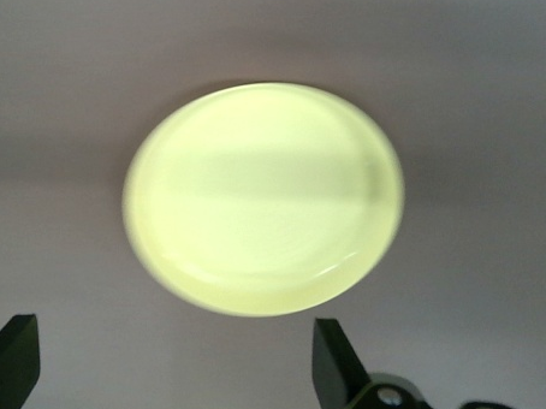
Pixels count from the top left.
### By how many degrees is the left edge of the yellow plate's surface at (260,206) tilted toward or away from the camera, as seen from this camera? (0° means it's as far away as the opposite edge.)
Toward by 4 degrees.

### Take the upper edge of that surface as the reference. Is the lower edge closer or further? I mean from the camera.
Further.

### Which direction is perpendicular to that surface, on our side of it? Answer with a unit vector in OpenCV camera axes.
[0.08, 0.50, -0.86]

